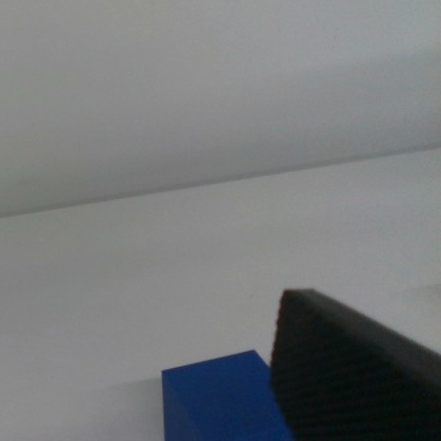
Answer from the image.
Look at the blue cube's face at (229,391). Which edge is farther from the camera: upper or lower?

upper

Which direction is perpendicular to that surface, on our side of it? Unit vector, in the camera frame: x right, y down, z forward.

x=0.07, y=-0.85, z=-0.51

